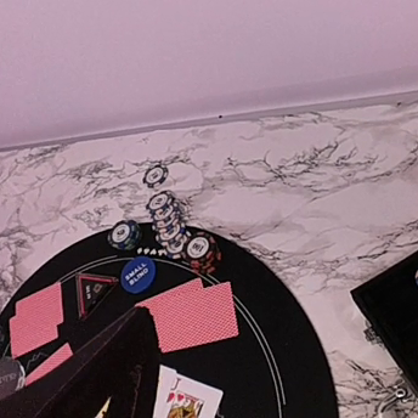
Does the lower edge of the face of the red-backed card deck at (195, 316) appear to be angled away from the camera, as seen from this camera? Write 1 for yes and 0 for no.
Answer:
0
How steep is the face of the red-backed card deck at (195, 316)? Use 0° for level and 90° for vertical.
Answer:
0°
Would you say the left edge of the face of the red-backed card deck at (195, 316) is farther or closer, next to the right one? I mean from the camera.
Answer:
Farther
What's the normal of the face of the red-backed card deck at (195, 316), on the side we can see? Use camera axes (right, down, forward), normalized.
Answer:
(-0.40, -0.56, -0.72)
